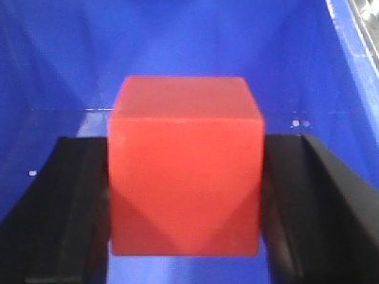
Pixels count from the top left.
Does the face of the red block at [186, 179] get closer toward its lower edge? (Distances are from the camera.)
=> no
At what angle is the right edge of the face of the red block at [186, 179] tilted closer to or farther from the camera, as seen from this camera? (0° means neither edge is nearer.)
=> 3° farther
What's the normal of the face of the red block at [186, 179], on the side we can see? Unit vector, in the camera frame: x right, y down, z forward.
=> (0.05, 0.45, -0.89)
